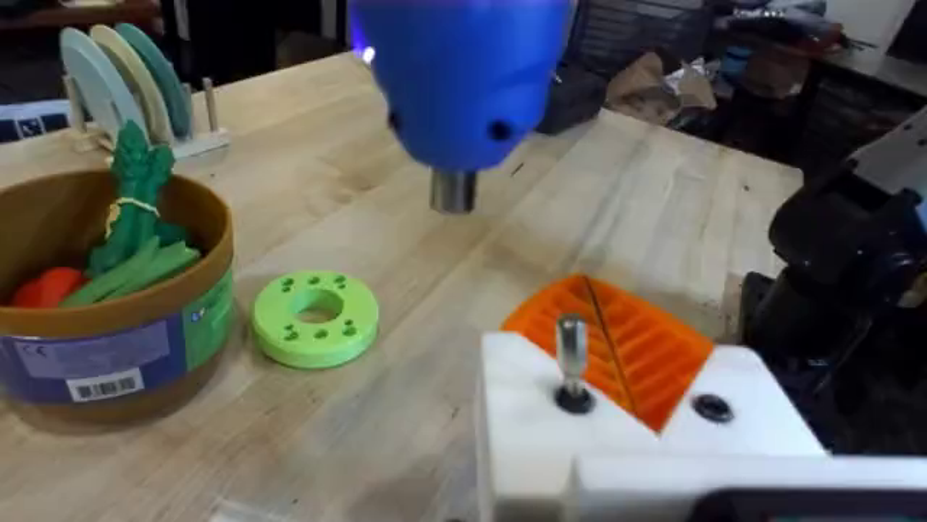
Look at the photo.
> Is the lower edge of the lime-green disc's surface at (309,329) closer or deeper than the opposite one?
Closer
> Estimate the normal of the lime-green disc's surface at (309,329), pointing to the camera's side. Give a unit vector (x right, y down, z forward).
(0.16, -0.79, -0.59)
